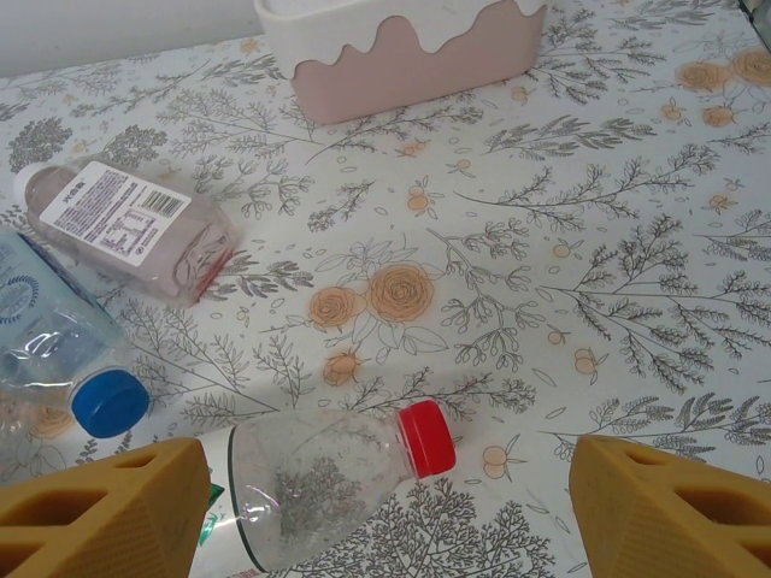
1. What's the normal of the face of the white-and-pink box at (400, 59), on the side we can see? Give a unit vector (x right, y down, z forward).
[0.18, 0.87, -0.46]
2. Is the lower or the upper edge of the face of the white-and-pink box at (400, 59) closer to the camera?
Upper.
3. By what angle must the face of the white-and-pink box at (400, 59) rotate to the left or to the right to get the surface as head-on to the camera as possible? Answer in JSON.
{"turn": "left", "degrees": 14}
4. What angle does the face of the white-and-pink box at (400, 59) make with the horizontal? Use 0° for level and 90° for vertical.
88°.
